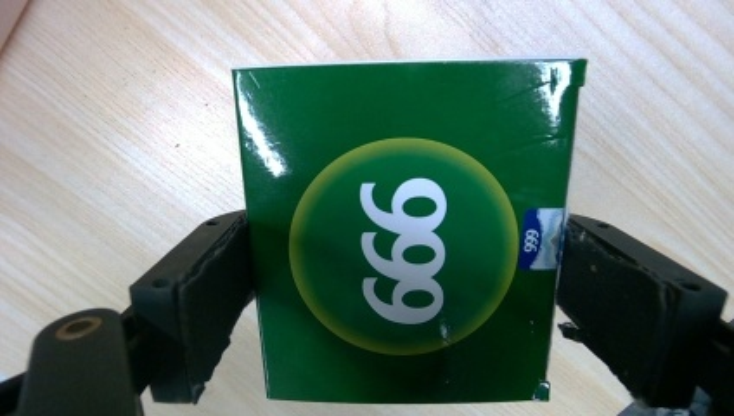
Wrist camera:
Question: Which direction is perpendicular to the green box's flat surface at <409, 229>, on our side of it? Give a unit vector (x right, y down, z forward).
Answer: [-0.05, 0.25, -0.97]

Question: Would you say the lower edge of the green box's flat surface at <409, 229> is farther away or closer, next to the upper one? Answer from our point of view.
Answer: Farther away.

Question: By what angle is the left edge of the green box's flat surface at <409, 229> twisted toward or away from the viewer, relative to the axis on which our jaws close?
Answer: 3° away from the viewer.

